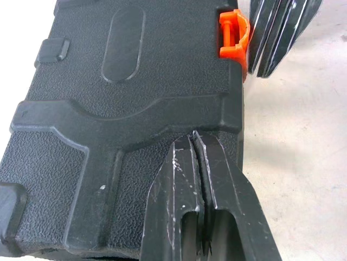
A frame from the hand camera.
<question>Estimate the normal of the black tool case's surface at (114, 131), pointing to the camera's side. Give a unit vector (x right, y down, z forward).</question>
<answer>[-0.19, -0.42, -0.89]</answer>
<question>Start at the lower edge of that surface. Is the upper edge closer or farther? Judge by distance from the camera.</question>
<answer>Farther.</answer>
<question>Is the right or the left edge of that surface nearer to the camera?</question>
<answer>Right.</answer>
